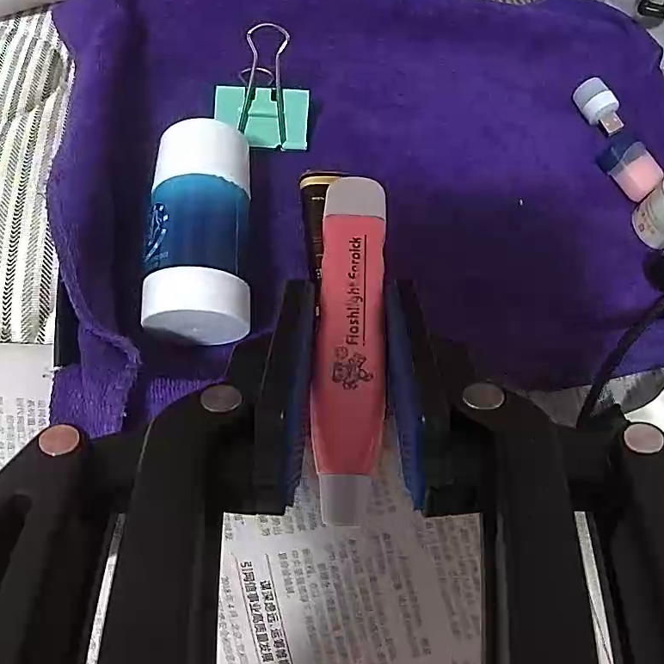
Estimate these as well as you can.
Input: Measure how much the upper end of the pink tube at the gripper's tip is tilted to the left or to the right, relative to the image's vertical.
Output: Right by 2°.
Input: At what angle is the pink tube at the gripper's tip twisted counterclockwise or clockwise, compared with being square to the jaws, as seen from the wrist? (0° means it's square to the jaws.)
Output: CW by 3°.
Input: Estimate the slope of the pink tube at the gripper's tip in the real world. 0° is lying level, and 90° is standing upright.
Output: 10°.
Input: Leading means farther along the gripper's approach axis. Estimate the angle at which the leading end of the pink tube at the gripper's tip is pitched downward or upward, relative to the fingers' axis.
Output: Up by 47°.
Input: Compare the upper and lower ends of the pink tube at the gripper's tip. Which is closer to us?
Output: Lower.
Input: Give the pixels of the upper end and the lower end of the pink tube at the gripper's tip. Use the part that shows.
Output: column 354, row 177 and column 343, row 525
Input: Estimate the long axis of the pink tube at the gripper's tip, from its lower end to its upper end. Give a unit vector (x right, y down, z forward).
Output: (0.04, -0.99, 0.16)
